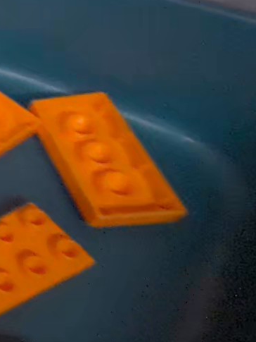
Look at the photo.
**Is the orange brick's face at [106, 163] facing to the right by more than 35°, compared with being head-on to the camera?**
No

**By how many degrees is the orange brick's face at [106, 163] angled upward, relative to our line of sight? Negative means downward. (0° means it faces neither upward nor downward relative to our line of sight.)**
29

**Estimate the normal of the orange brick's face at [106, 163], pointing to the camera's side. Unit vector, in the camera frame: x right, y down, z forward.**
[0.32, -0.45, -0.83]

